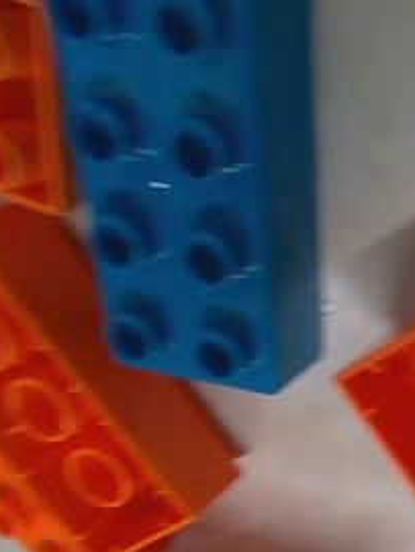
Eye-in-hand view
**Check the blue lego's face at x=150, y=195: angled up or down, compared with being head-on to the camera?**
down

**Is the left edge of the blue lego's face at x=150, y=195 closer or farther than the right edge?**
farther

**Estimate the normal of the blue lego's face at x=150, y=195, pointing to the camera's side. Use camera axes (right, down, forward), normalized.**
(-0.51, 0.30, -0.81)

